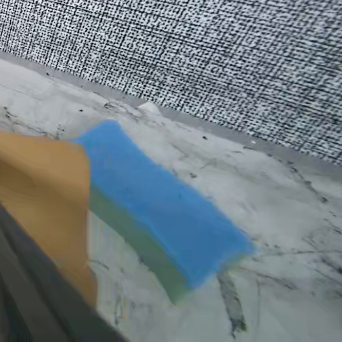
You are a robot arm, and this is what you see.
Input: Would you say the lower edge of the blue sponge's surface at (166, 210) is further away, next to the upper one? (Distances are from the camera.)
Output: no
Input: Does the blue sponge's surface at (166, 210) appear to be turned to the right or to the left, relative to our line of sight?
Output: right
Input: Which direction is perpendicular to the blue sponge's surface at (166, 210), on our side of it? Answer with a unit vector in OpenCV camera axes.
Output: x=0.38, y=-0.55, z=-0.74
